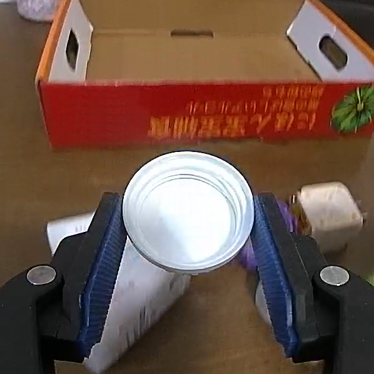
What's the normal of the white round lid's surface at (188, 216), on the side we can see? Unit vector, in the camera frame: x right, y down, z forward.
[0.12, -0.35, -0.93]
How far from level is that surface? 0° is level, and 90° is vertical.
21°
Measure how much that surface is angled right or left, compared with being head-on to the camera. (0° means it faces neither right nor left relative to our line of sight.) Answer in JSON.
{"direction": "right", "degrees": 7}
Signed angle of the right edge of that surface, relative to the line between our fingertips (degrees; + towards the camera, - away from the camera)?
-6
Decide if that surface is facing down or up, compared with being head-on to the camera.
up
